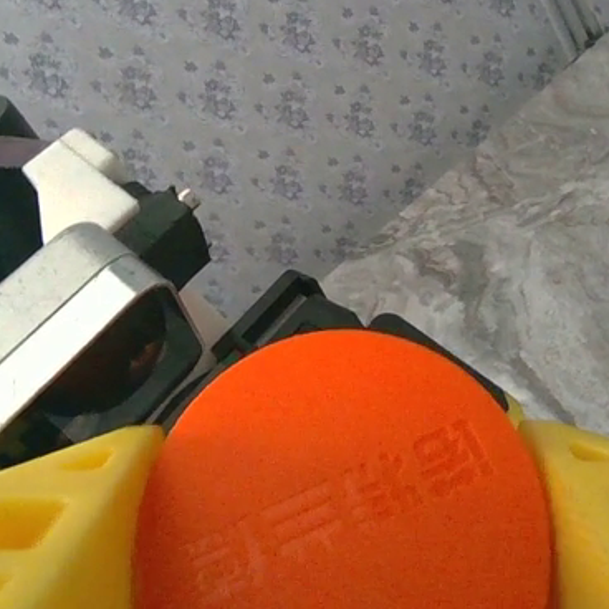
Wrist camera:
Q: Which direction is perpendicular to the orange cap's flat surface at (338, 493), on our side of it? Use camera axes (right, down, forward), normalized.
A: [-0.12, -0.33, -0.94]
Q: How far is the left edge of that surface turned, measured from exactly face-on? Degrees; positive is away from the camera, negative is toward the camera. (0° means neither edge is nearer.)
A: 4
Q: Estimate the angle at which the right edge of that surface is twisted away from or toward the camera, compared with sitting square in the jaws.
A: Toward by 4°.
